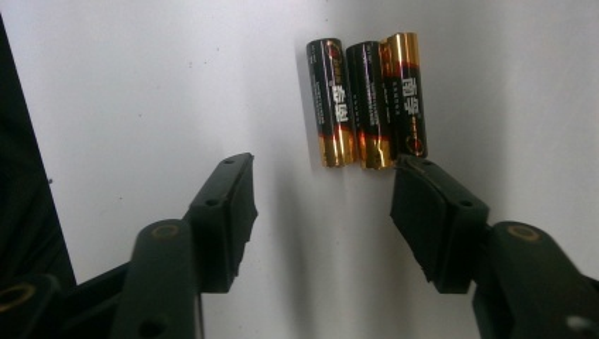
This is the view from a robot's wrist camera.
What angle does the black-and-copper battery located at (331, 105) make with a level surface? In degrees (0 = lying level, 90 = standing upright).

1°.

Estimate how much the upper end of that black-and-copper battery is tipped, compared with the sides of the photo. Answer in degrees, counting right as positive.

-8

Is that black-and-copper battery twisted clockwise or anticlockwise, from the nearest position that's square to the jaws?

Anticlockwise.

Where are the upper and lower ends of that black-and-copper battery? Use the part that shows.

(321, 39) and (340, 166)

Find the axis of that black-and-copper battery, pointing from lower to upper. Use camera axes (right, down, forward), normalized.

x=-0.16, y=-0.98, z=-0.12

